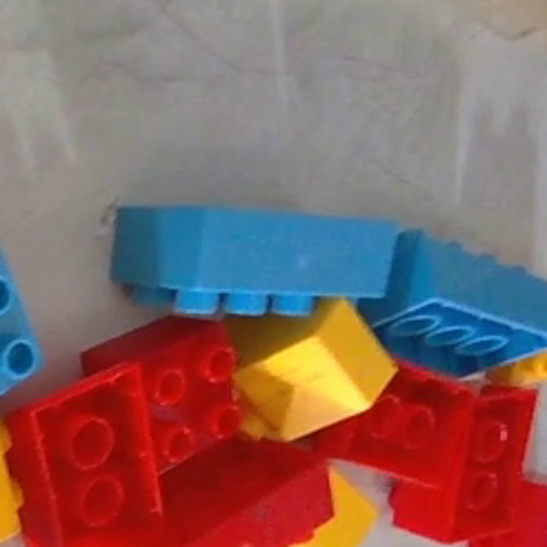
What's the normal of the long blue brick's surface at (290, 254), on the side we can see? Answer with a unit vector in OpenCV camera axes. x=0.73, y=0.07, z=-0.68
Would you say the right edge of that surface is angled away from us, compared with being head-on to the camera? yep
